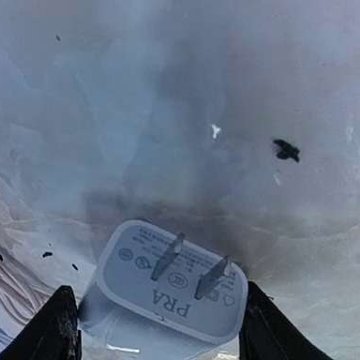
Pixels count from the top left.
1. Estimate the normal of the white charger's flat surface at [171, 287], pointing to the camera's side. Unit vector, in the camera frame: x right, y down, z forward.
(0.33, -0.54, -0.78)
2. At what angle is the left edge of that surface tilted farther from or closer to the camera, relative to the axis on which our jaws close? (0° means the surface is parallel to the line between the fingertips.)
closer to the camera by 16°
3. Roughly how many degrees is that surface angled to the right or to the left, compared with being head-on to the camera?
to the right by 19°
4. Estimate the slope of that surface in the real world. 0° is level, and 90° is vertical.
82°
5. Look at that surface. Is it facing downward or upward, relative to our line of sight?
upward
